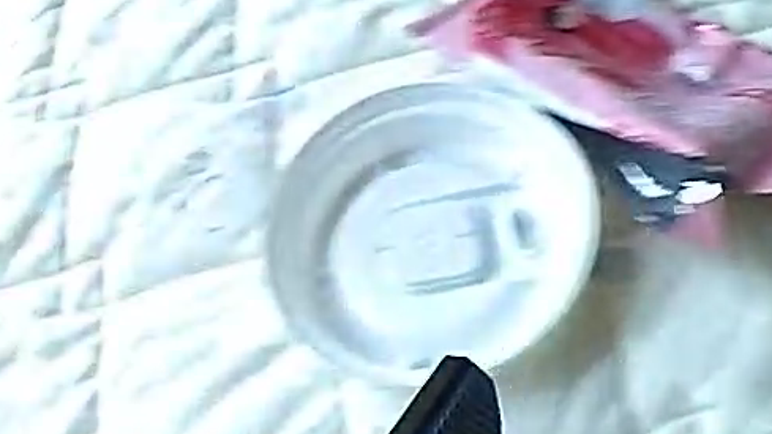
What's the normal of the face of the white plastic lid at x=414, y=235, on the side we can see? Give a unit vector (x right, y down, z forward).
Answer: [-0.25, -0.46, -0.85]
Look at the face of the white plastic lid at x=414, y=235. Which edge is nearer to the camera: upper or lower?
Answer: the lower edge
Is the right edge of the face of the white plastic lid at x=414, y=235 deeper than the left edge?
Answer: nope
